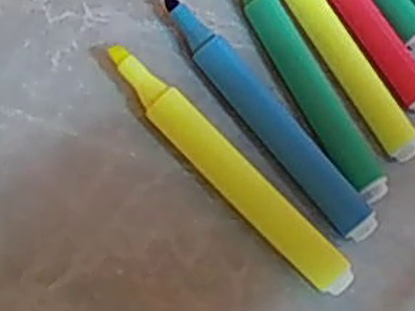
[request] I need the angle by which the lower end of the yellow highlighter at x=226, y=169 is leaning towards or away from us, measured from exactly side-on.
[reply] 2° away
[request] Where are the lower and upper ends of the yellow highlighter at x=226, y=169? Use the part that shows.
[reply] x=346, y=288 and x=109, y=48
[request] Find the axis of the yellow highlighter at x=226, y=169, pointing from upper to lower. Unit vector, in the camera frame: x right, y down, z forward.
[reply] x=0.71, y=0.71, z=0.02
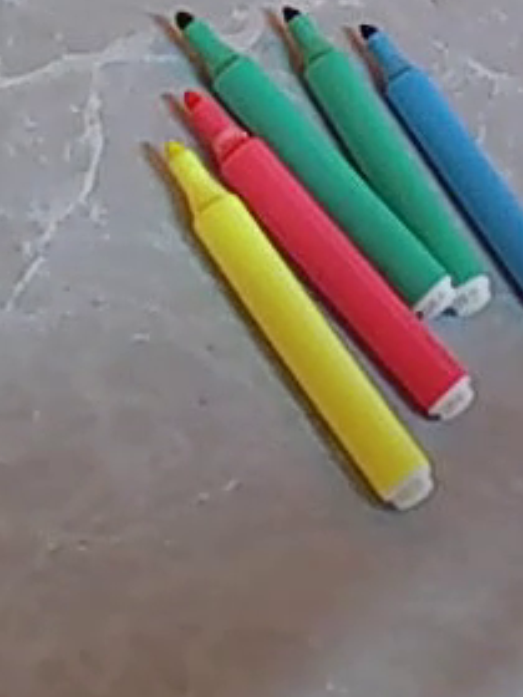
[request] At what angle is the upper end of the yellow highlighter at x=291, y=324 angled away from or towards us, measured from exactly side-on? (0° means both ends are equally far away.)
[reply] 16° away
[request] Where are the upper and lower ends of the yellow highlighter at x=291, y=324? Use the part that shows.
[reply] x=167, y=144 and x=420, y=502
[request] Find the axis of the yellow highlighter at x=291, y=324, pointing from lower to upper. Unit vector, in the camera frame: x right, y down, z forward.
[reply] x=-0.56, y=-0.78, z=0.27
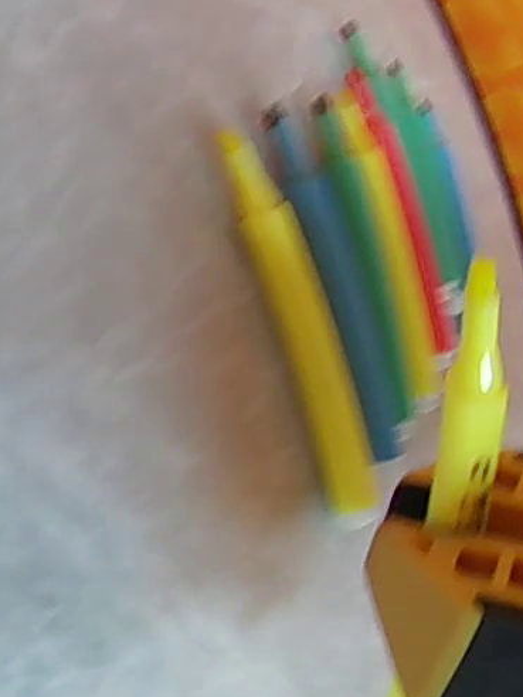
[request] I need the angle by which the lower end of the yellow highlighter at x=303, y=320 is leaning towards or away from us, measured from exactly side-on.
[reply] 10° away
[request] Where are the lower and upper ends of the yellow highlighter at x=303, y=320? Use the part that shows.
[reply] x=359, y=518 and x=226, y=130
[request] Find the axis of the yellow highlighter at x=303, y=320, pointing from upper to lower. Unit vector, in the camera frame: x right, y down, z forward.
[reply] x=0.31, y=0.93, z=0.18
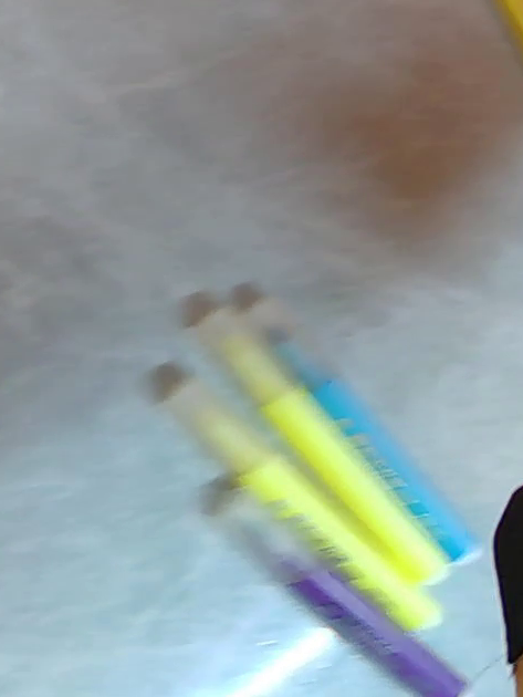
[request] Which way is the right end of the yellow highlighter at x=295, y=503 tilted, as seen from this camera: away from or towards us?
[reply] away
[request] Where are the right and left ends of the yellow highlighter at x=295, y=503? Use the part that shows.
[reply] x=433, y=626 and x=157, y=368
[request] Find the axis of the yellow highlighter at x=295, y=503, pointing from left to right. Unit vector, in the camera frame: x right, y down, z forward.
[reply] x=0.70, y=0.71, z=0.10
